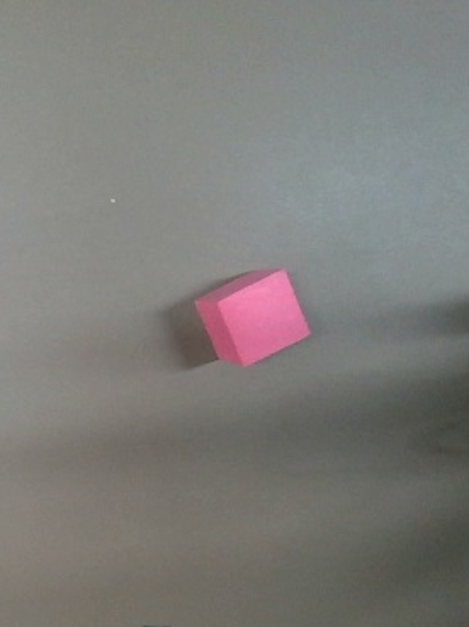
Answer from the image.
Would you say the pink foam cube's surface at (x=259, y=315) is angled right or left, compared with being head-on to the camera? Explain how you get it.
Normal (right, down, forward): (0.34, 0.05, -0.94)
Result: right
